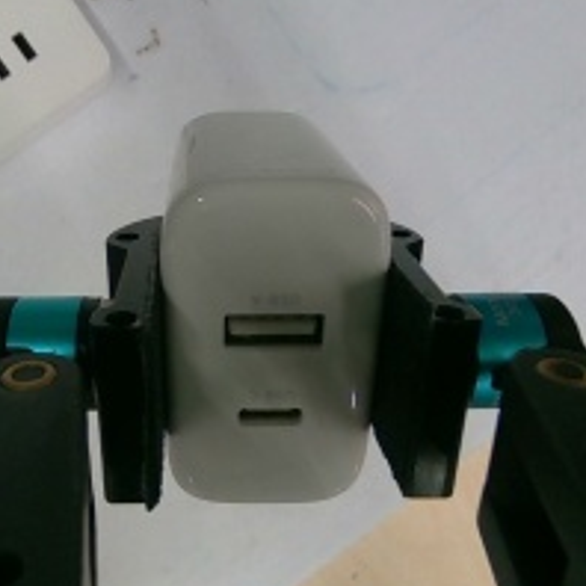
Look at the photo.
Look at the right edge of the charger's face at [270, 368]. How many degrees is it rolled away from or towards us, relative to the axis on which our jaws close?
1 degree away
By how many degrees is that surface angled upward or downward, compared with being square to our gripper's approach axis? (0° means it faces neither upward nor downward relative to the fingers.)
0 degrees
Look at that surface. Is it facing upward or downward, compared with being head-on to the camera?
Down
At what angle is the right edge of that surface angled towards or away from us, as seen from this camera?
8 degrees away
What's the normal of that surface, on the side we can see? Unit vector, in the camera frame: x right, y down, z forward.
x=0.16, y=0.34, z=-0.93
